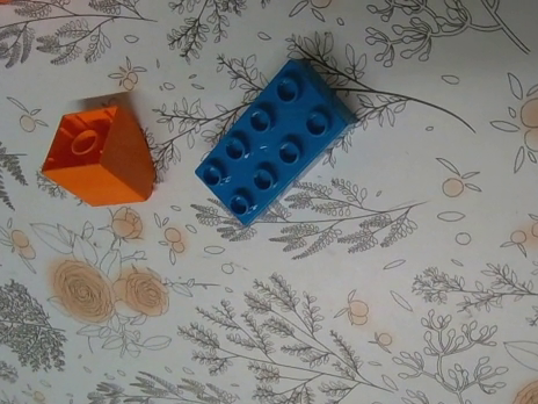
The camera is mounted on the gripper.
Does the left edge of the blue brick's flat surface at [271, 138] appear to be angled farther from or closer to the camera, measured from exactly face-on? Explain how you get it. Normal (right, down, forward): [-0.42, 0.22, -0.88]
Result: Farther.
